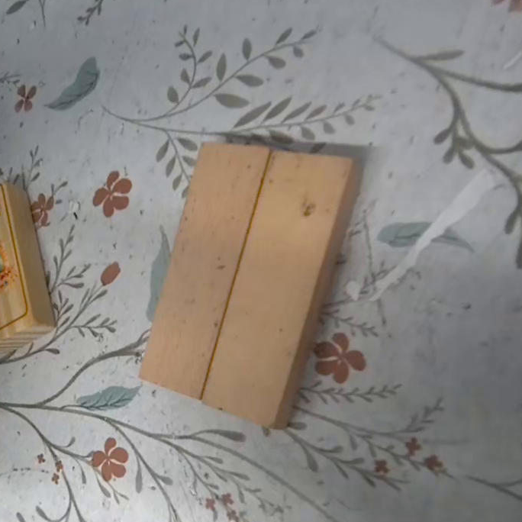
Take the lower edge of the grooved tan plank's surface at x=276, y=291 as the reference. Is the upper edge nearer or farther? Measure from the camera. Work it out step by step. Normal (right, down, forward): [-0.29, -0.27, -0.92]
Result: farther
